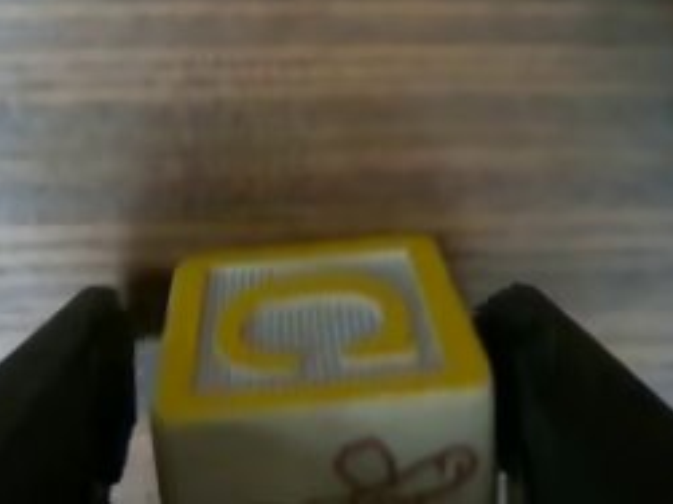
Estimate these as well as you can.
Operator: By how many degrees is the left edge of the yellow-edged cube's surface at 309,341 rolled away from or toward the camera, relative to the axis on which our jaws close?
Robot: 3 deg away
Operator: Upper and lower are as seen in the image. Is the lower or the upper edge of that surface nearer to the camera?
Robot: lower
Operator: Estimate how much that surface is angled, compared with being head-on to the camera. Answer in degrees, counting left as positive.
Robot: 5
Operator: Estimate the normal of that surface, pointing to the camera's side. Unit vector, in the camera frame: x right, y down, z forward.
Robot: x=-0.04, y=-0.85, z=-0.52
